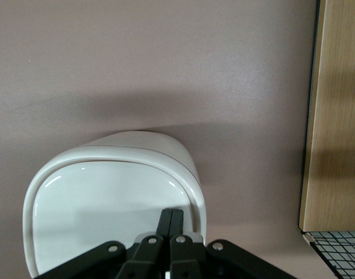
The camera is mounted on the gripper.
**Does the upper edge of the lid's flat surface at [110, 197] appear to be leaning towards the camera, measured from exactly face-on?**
Yes.

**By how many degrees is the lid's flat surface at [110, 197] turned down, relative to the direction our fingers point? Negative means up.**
3

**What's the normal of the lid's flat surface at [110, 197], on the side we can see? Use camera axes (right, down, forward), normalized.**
x=-0.02, y=0.18, z=-0.98

